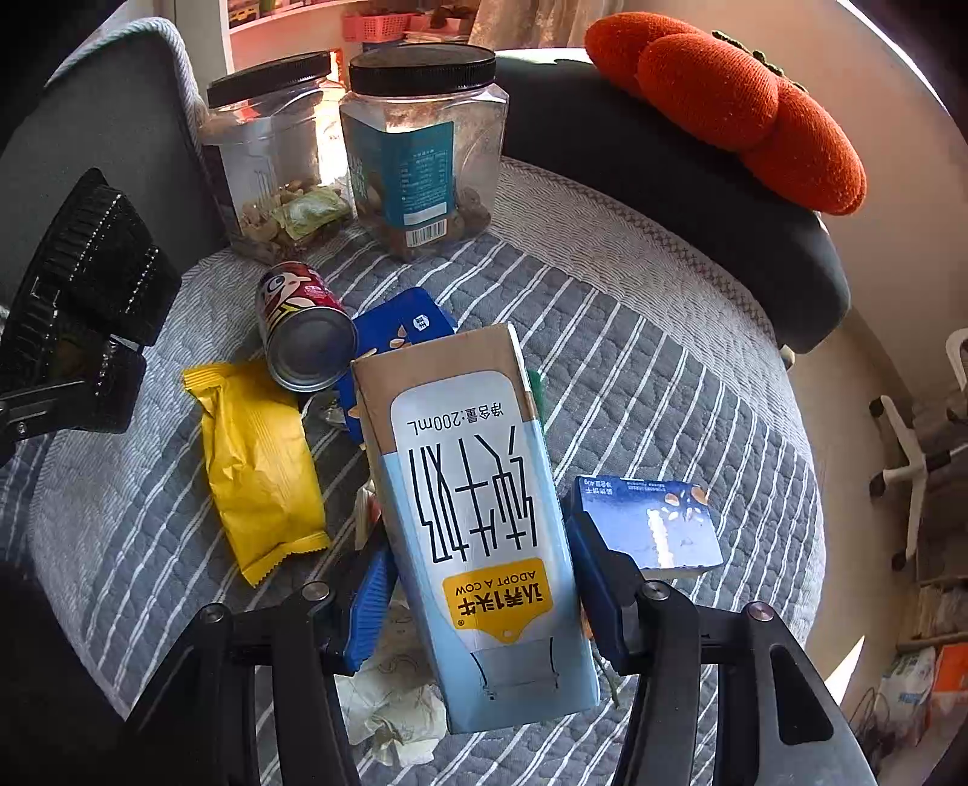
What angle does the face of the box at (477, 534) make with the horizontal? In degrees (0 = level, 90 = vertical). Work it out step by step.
Normal (right, down, forward): [-0.02, -0.21, -0.98]
Up: [0.13, -0.40, -0.91]
Result: 14°

